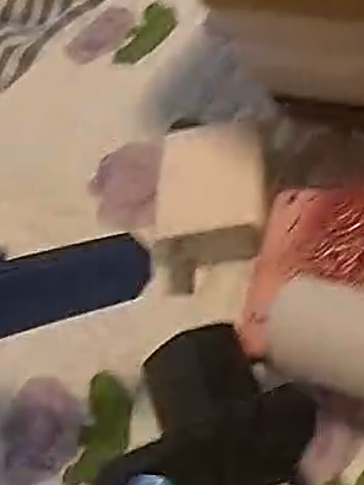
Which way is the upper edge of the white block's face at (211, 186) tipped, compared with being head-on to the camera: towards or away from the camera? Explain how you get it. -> Normal (right, down, forward): [-0.39, -0.44, -0.81]
Result: away from the camera
